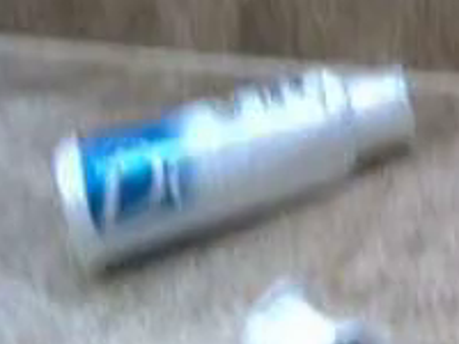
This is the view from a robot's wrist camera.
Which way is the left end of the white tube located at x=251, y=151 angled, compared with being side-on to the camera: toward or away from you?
toward
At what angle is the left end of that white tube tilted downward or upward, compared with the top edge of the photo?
20° down
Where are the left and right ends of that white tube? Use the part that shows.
x=66, y=220 and x=407, y=93
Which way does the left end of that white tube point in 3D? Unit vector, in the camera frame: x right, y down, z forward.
x=-0.95, y=0.29, z=-0.12
